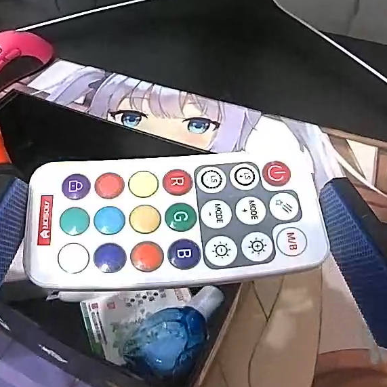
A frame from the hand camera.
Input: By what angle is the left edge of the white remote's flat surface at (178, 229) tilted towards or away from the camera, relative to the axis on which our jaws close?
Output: 0°
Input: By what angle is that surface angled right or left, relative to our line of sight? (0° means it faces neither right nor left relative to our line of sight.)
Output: 0°
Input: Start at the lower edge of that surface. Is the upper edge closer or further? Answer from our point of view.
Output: further
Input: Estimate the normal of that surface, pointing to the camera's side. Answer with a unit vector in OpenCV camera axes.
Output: (0.04, -0.42, -0.91)
